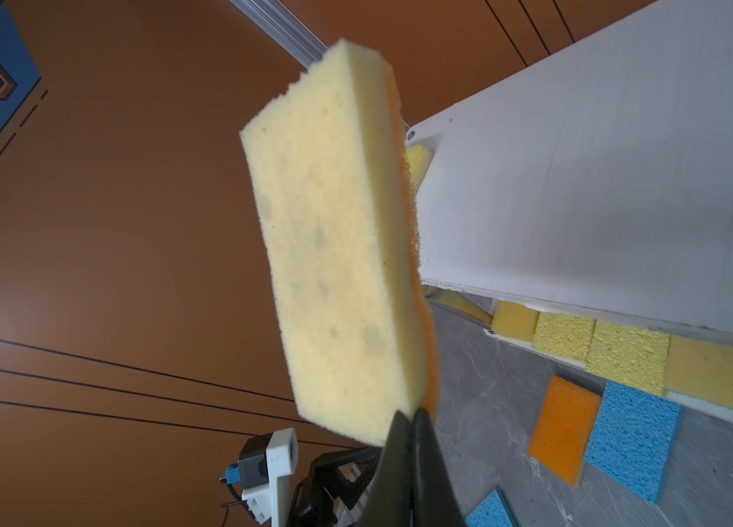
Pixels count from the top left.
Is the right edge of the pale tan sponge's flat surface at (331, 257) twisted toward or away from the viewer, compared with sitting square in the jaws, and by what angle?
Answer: 40 degrees toward the viewer
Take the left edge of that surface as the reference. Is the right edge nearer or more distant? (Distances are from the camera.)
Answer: nearer
